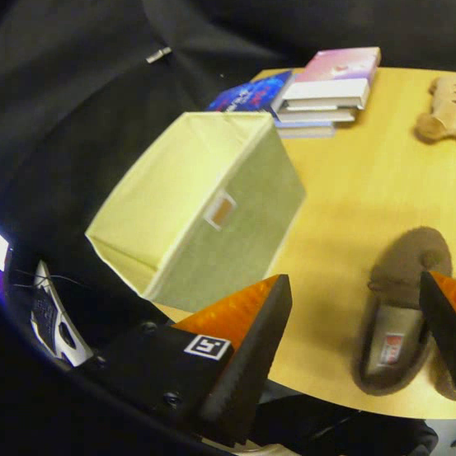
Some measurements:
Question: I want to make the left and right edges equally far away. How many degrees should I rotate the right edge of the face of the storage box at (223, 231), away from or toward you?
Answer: Turn it toward me by 48 deg

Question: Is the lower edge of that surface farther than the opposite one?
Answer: Yes

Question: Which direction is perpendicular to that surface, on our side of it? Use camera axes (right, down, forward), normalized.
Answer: [0.71, 0.29, -0.64]

